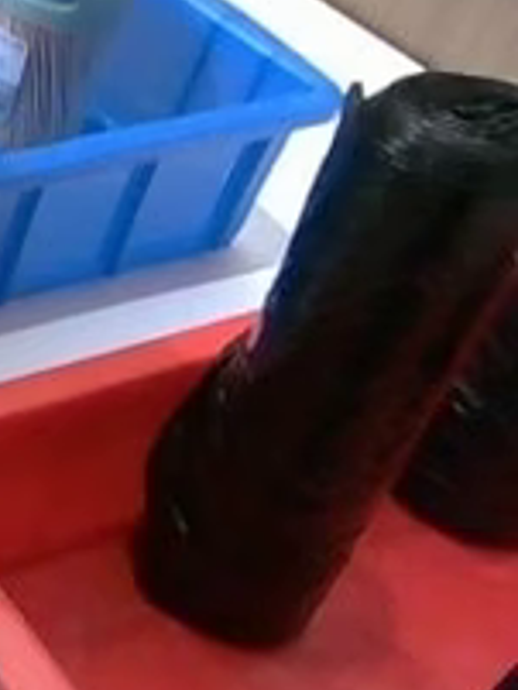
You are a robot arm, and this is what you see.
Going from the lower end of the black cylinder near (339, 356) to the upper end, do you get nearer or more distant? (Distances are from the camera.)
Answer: nearer
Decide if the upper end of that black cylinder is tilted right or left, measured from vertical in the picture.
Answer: right
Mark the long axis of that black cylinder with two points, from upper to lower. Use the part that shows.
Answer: (483, 76) and (198, 629)
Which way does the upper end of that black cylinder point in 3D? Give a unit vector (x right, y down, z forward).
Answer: (0.34, -0.73, -0.59)
